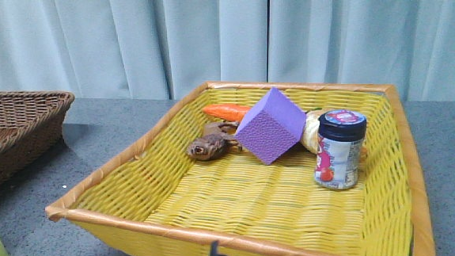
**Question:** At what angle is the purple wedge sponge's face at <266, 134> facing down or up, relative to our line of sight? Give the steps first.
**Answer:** Normal (right, down, forward): (-0.20, 0.54, -0.82)
Result: 34° down

